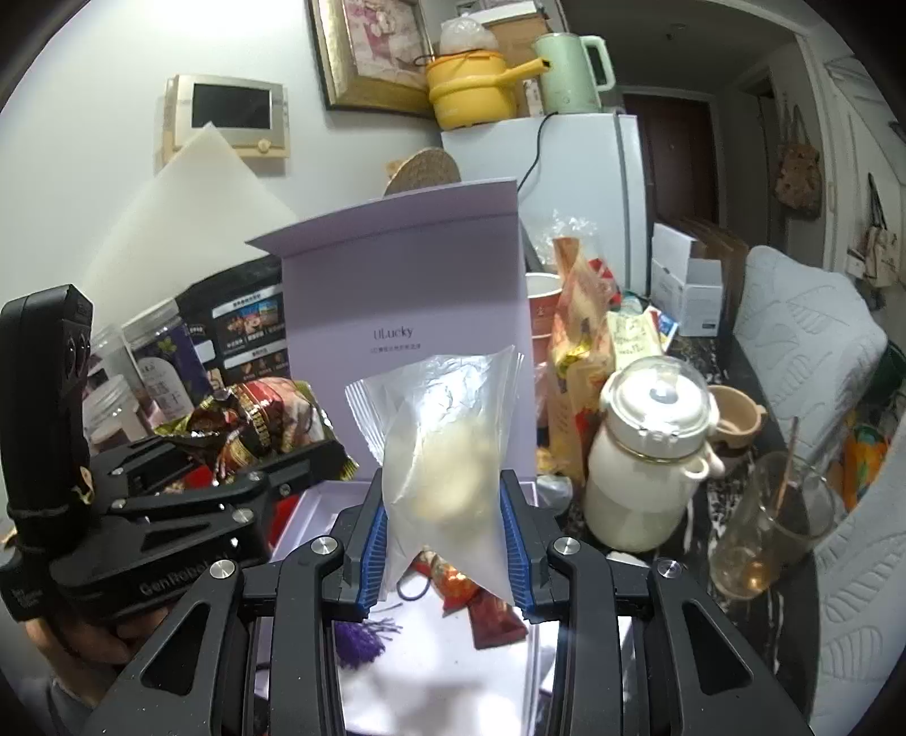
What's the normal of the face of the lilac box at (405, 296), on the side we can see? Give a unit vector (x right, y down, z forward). (-0.18, 0.11, -0.98)
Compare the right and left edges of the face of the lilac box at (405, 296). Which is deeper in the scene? left
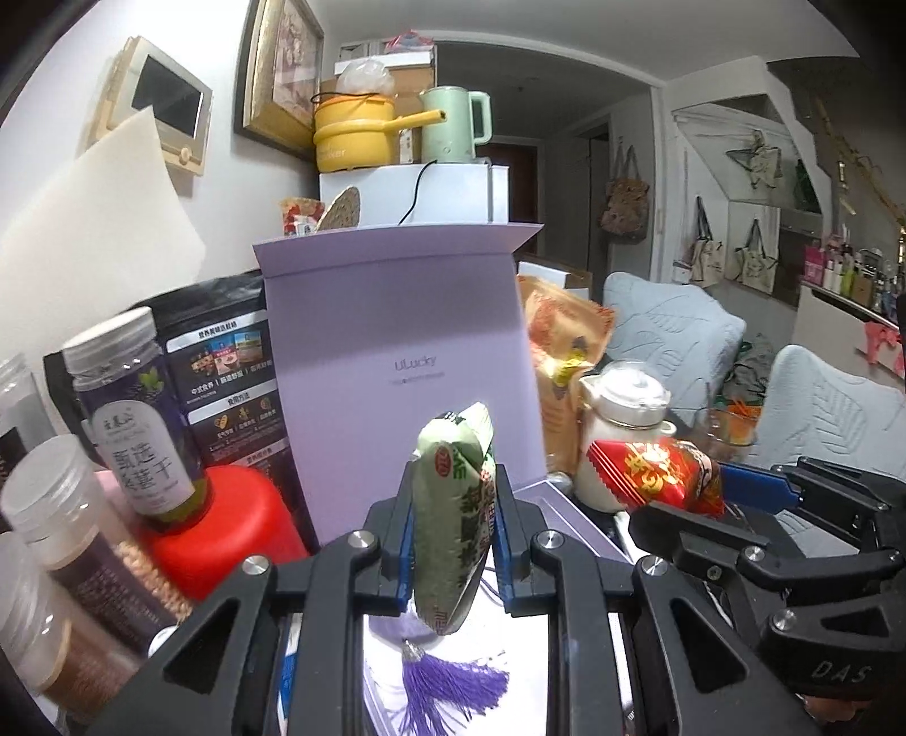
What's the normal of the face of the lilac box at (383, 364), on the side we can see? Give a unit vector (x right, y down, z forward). (0.36, -0.04, -0.93)
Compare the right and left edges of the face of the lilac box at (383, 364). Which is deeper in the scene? right
